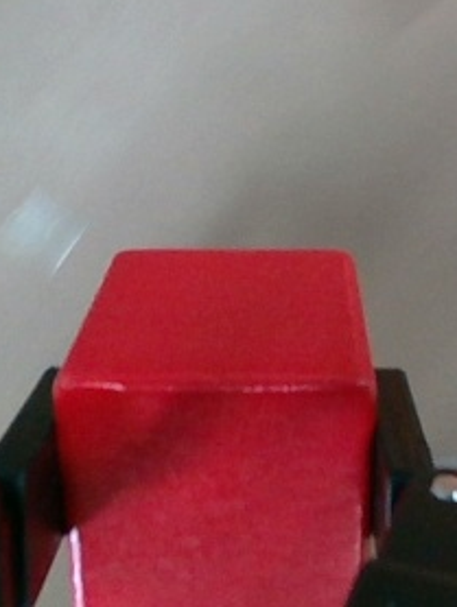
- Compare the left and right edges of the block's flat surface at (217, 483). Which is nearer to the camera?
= right
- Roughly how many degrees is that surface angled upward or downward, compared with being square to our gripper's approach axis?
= down by 7°
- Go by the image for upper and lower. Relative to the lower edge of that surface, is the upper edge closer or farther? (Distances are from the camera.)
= closer
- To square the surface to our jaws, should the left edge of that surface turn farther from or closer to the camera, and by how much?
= turn it closer to the camera by 3°
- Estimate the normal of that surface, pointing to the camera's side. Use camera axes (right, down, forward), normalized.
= [-0.11, 0.44, -0.89]
